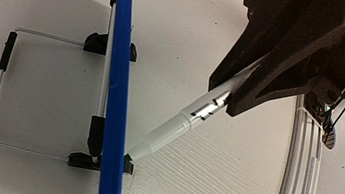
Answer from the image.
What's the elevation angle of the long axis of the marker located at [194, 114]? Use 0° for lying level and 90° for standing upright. 15°.
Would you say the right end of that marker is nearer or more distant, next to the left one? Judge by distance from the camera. More distant.
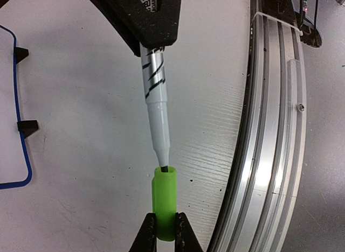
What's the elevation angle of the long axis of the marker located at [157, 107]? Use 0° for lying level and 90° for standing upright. 26°.
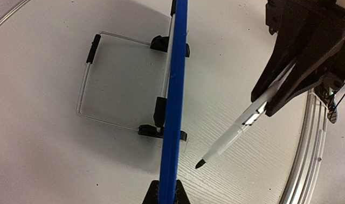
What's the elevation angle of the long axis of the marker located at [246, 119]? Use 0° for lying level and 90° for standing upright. 17°.
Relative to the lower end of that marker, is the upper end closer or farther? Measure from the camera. Farther.
